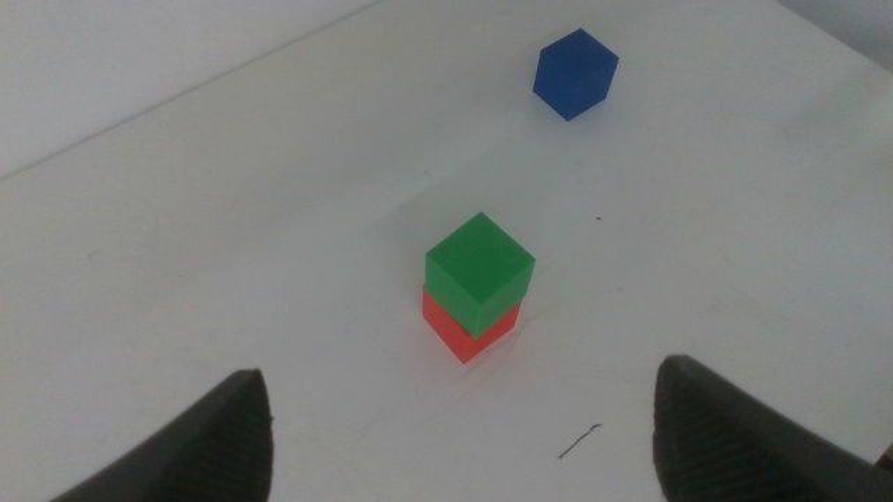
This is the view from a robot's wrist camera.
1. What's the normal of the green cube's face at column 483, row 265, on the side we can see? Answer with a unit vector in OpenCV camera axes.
(-0.02, -0.41, -0.91)
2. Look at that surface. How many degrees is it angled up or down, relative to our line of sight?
up by 23 degrees
